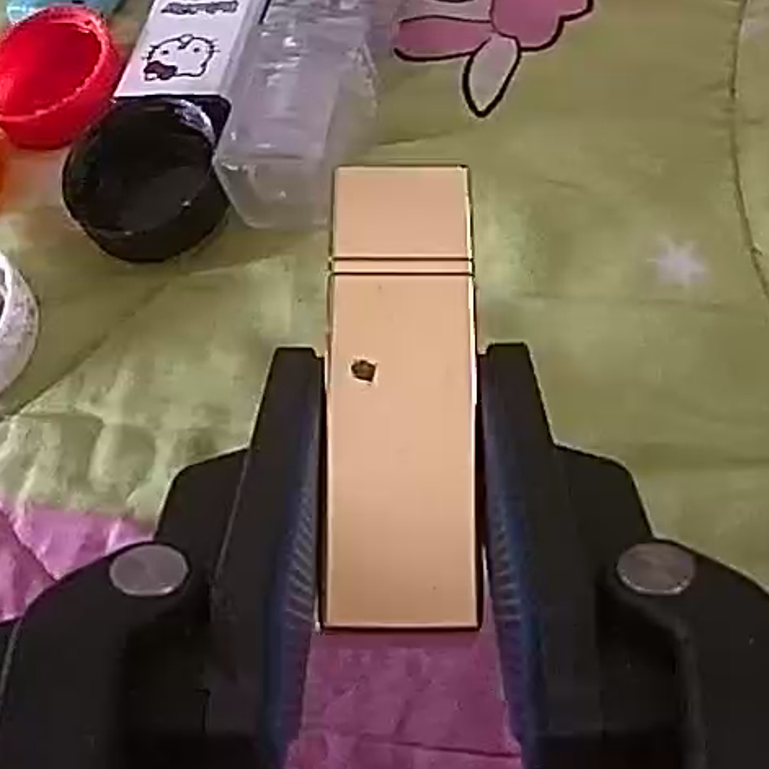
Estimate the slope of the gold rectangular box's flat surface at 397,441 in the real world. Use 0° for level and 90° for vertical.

9 deg

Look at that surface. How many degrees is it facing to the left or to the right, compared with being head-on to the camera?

4 deg left

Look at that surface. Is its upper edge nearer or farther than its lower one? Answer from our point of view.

farther

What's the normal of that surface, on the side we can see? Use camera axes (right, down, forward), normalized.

(-0.07, -0.33, -0.94)

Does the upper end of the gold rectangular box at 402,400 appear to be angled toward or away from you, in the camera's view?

away

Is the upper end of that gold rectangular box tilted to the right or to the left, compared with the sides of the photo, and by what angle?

1 deg left

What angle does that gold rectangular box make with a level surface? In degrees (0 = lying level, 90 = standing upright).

5 deg

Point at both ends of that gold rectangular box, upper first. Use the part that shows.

399,165 and 405,633

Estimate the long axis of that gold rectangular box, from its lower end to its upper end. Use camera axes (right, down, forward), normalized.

(0.00, -0.94, 0.34)

